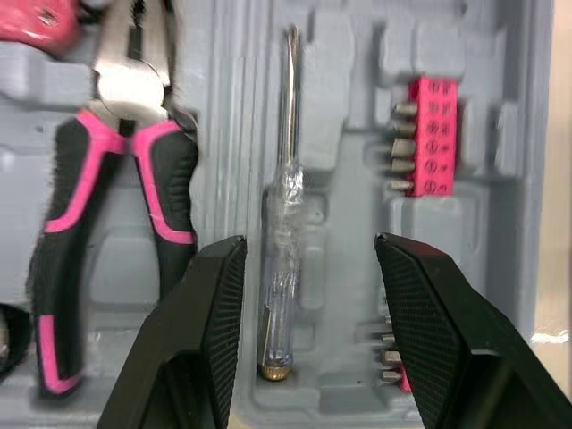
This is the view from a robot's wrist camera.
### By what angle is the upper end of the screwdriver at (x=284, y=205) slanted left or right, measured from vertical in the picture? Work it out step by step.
Ends: upper (x=294, y=26); lower (x=275, y=380)
Result: 3 deg right

